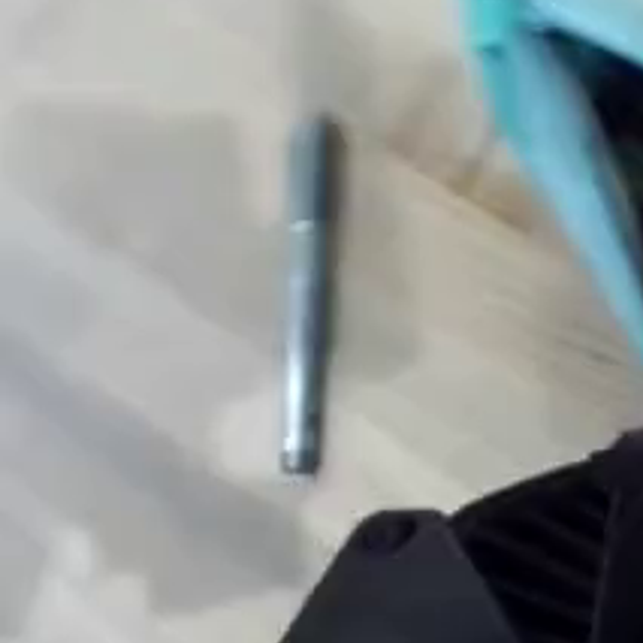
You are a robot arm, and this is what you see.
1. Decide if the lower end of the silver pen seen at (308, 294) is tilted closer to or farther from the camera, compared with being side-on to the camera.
Closer
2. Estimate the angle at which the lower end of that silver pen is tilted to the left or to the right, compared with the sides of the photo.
3° left
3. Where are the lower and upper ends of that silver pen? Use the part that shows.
(299, 472) and (317, 114)
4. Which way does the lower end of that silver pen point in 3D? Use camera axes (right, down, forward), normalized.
[-0.05, 0.98, -0.19]
